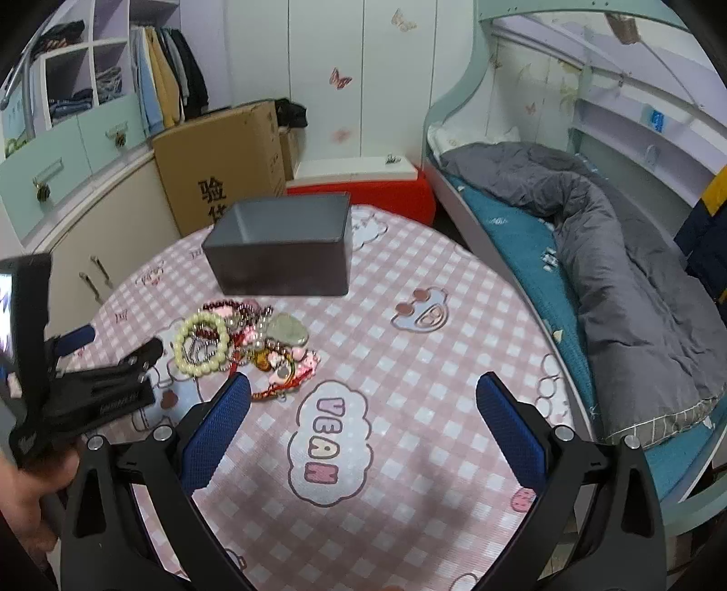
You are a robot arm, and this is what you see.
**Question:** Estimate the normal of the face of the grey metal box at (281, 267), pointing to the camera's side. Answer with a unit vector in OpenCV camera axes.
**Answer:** (-0.02, 0.71, -0.70)

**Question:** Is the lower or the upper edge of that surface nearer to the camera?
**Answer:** the upper edge

